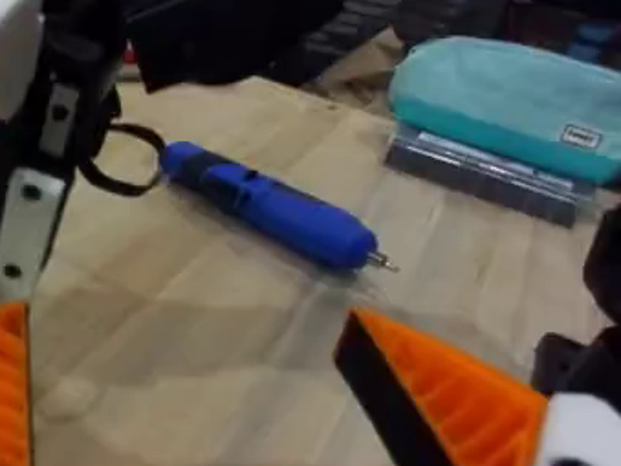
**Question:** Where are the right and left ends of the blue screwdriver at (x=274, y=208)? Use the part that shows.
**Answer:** (x=395, y=271) and (x=163, y=151)

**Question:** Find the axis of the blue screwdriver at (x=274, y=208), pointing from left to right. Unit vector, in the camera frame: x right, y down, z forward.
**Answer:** x=0.83, y=0.48, z=-0.30

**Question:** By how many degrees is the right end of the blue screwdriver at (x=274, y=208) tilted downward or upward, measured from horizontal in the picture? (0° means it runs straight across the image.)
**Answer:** 27 deg downward

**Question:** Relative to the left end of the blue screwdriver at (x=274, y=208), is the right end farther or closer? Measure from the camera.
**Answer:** closer

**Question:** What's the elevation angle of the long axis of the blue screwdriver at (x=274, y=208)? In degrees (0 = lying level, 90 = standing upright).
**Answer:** 1 deg

